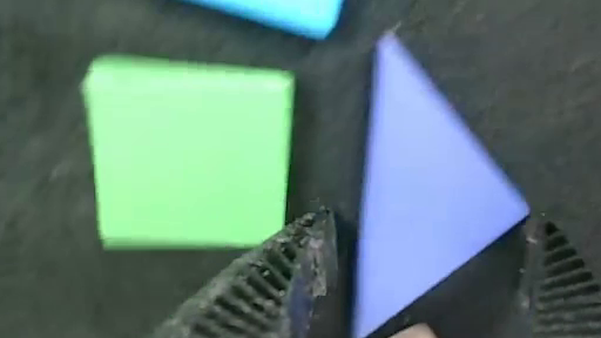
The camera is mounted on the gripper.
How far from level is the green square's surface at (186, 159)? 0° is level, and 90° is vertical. 3°
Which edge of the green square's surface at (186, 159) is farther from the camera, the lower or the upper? lower
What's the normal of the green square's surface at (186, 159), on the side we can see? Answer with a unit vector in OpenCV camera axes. [0.00, 0.34, -0.94]
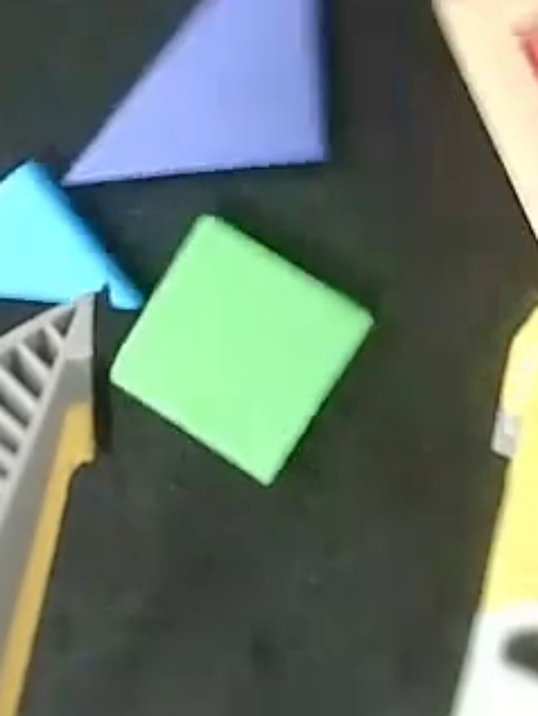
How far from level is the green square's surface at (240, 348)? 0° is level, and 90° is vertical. 0°
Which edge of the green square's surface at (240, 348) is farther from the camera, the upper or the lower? lower
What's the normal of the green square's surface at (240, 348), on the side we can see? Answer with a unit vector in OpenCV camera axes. [-0.08, 0.19, -0.98]
